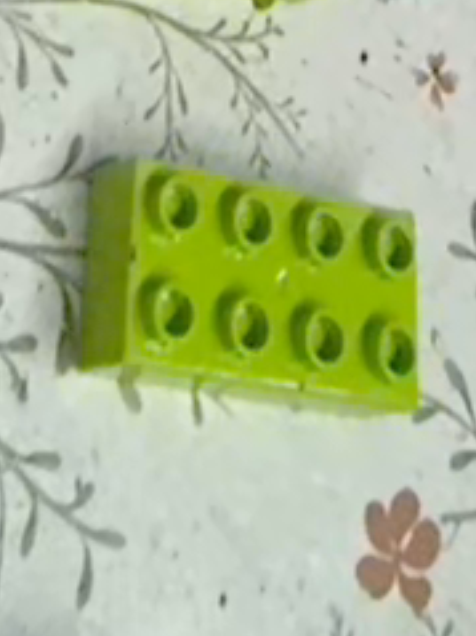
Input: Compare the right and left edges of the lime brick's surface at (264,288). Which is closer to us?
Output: Left.
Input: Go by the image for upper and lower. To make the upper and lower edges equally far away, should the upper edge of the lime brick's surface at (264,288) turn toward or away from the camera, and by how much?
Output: Turn it toward the camera by 8 deg.
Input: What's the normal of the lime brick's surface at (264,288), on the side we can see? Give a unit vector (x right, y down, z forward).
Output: (0.48, -0.11, -0.87)
